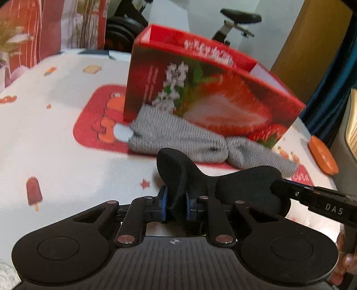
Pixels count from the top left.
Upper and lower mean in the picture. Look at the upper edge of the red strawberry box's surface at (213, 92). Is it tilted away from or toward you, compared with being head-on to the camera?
Toward me.
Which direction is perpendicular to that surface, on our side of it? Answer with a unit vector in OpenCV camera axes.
(0.05, 0.72, -0.69)
